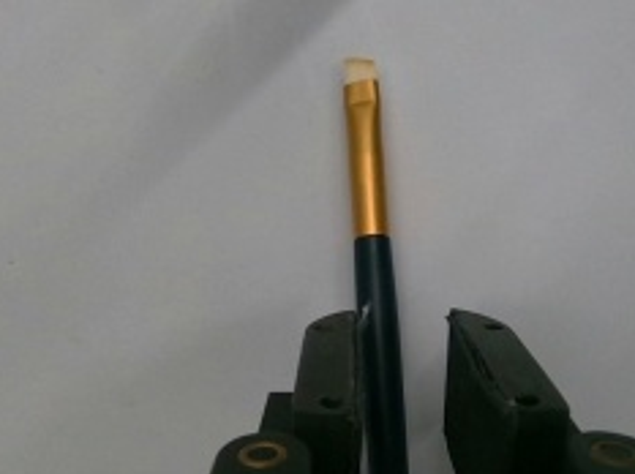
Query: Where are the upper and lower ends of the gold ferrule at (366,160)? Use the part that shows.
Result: (360,81) and (371,234)
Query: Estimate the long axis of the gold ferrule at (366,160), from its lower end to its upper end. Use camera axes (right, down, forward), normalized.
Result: (-0.05, -0.93, 0.36)
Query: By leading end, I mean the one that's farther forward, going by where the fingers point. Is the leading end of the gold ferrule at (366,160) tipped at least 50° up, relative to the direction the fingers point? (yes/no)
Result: Yes
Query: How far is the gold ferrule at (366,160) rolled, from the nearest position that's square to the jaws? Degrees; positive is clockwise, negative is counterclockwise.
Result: -4
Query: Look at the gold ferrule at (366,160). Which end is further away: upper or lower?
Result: The upper end
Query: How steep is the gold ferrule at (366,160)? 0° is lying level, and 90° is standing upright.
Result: 1°
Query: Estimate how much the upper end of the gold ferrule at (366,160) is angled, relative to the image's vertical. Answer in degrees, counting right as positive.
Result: -4
